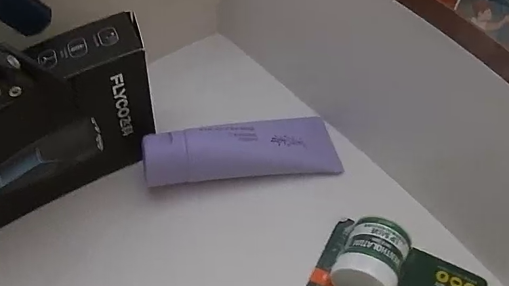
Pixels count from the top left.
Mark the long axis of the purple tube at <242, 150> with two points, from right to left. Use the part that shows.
<342, 143> and <143, 163>
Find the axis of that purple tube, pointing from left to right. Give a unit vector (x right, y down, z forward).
[0.94, -0.07, 0.34]
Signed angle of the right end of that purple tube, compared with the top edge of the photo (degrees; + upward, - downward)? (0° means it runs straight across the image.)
6
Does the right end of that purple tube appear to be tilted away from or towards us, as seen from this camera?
Away from us.
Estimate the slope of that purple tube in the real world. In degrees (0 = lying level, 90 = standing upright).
11°.
